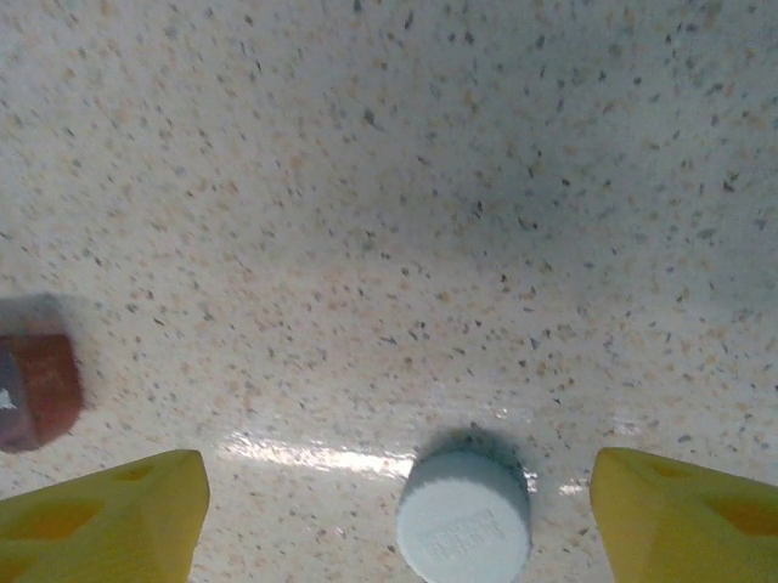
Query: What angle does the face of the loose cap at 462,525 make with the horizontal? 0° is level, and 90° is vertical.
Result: 6°.
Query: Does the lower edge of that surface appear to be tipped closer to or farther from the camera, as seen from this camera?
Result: Farther from the camera.
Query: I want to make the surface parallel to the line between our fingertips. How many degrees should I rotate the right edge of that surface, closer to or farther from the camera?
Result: Turn it farther from the camera by 13°.
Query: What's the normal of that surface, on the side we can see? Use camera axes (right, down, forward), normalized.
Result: (-0.24, 0.07, -0.97)
